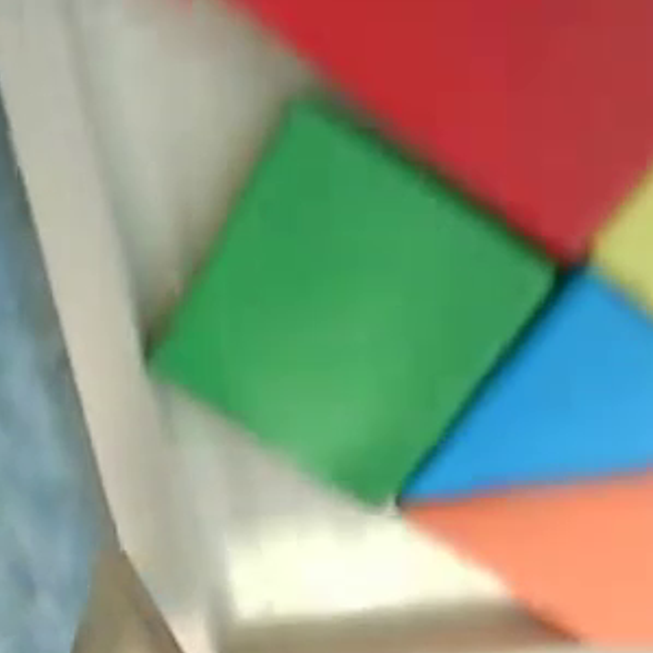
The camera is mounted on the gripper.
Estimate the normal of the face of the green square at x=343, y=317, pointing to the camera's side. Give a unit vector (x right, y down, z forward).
(-0.01, 0.29, -0.96)
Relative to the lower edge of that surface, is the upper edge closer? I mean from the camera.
yes
